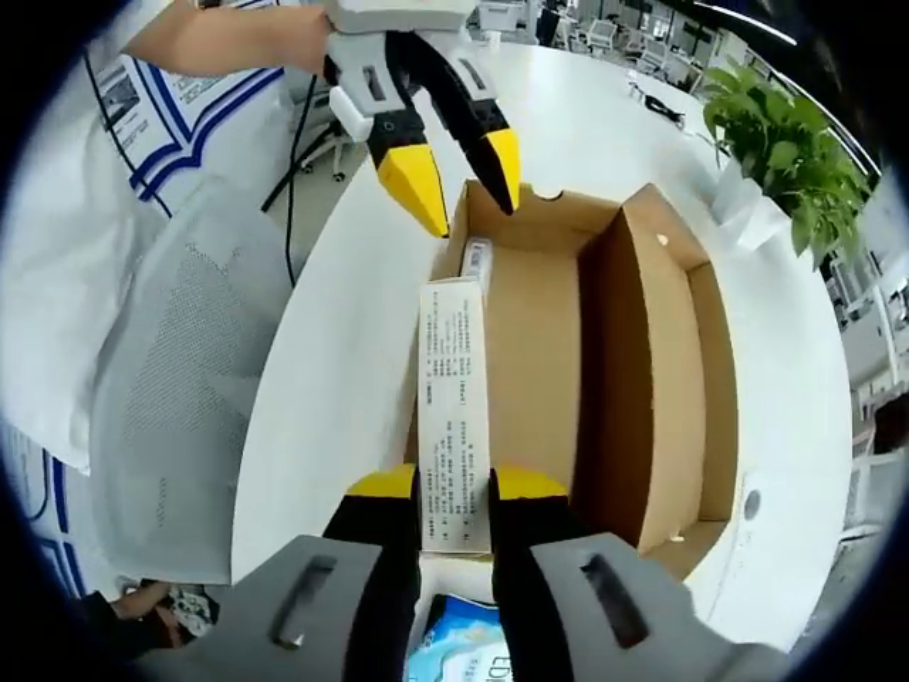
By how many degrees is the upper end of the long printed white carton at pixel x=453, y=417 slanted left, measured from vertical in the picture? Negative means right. 1
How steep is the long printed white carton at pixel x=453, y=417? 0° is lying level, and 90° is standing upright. 3°
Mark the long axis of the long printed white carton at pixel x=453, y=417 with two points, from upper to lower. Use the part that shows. x=452, y=277 and x=455, y=555
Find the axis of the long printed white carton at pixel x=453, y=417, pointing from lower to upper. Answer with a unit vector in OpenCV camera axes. (-0.01, -0.95, 0.32)
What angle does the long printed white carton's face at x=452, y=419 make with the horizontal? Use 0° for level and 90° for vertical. 5°
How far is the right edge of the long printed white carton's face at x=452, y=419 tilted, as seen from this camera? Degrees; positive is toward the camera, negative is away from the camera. 7
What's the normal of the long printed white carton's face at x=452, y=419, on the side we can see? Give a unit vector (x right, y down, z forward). (-0.12, -0.32, -0.94)
